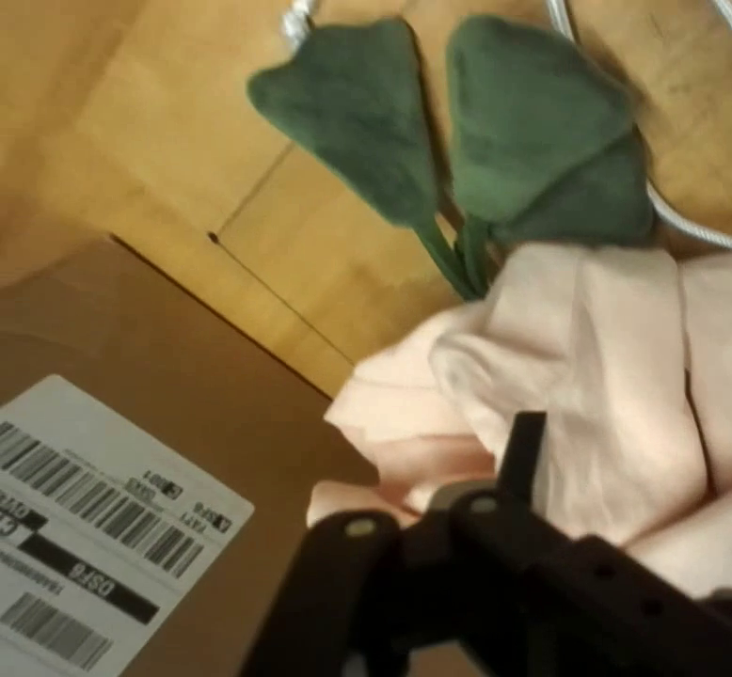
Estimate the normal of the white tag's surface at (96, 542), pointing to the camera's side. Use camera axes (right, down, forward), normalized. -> x=0.42, y=-0.58, z=-0.70
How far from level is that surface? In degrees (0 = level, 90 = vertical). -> 90 degrees
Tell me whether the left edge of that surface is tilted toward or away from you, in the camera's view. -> toward
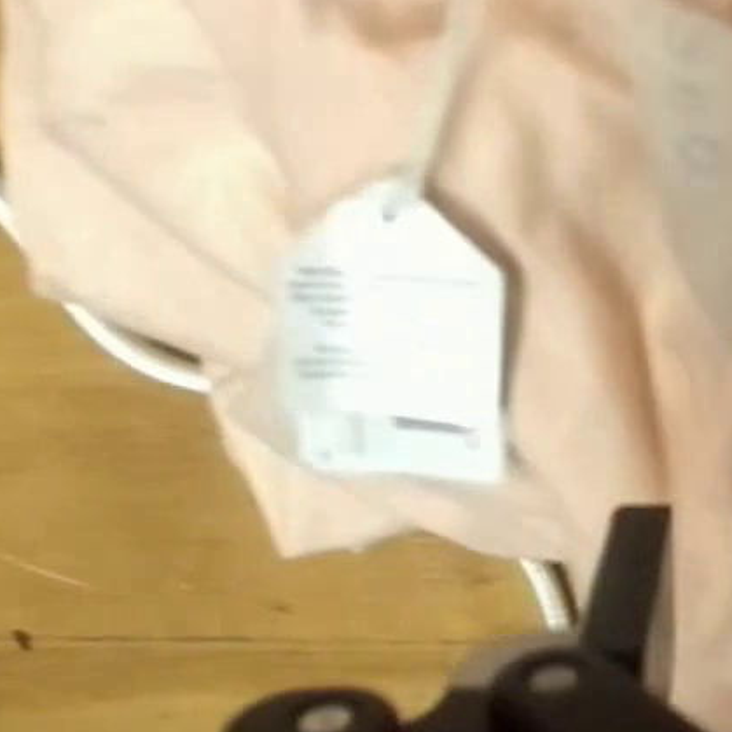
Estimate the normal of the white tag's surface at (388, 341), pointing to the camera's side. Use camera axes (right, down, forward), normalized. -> x=-0.40, y=0.46, z=-0.80
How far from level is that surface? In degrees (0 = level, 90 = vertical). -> 4 degrees
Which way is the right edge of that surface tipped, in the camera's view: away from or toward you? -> toward
